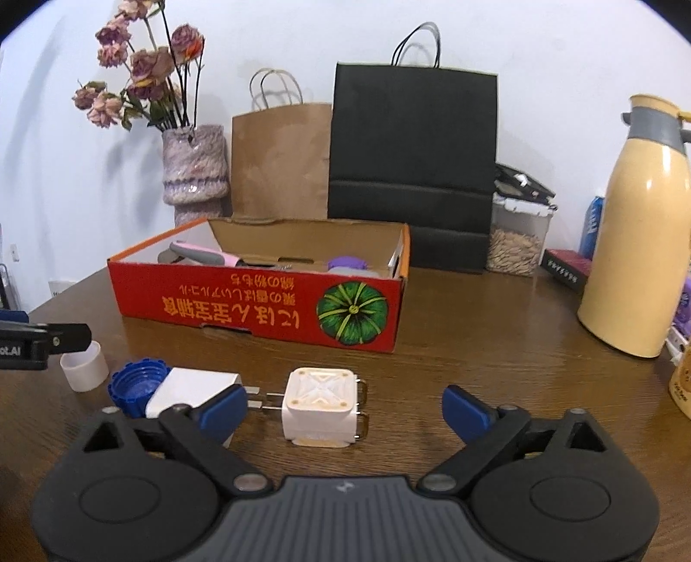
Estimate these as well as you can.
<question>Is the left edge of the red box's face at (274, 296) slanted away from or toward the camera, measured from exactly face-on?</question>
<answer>Away from the camera</answer>
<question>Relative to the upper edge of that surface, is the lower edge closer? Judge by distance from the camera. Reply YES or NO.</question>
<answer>NO</answer>
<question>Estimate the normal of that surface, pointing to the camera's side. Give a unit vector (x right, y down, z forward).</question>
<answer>x=-0.18, y=0.40, z=-0.90</answer>
